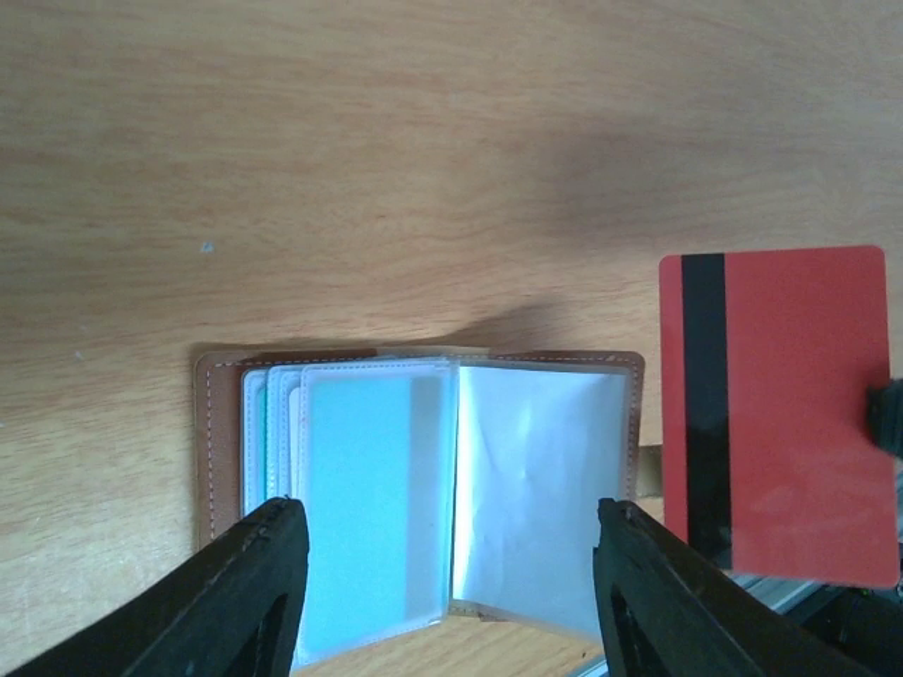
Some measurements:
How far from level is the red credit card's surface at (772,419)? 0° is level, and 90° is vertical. 52 degrees
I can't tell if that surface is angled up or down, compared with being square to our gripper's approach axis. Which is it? up
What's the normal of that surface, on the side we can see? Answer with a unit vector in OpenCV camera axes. [-0.33, -0.03, -0.94]
